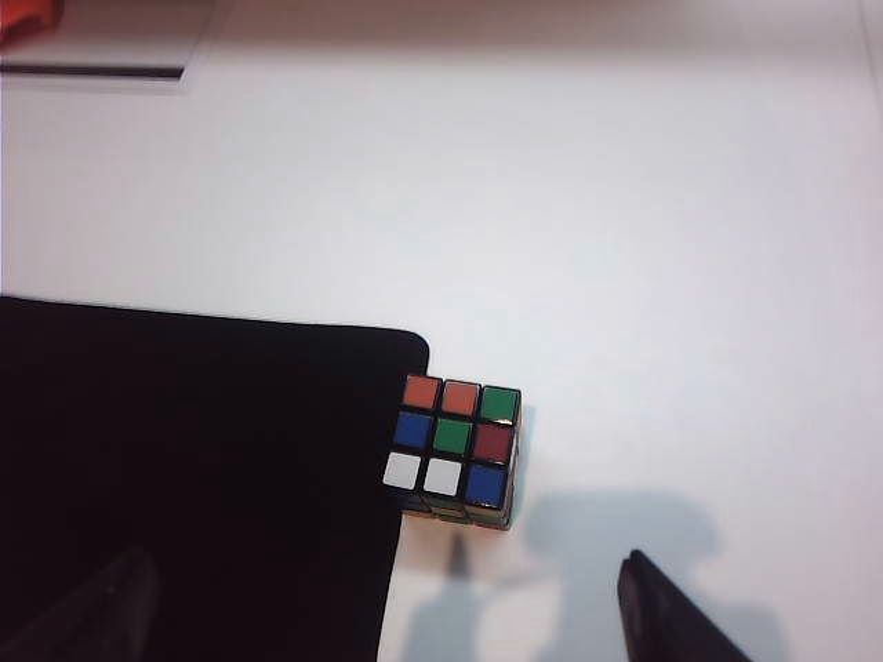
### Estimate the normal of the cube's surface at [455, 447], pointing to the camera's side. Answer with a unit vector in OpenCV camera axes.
(-0.13, -0.45, -0.88)

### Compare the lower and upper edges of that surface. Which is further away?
upper

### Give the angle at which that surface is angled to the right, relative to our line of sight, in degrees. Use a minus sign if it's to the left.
-6

